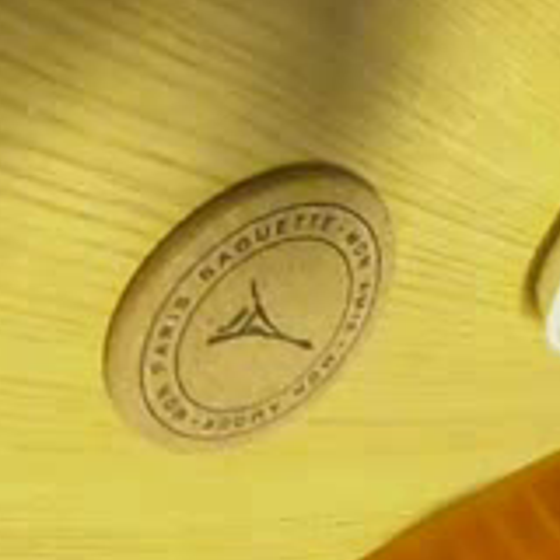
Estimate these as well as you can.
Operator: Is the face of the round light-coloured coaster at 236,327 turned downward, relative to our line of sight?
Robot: yes
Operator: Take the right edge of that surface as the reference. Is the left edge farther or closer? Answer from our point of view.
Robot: closer
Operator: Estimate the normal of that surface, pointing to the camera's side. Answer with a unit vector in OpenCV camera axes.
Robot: (0.61, 0.44, -0.66)
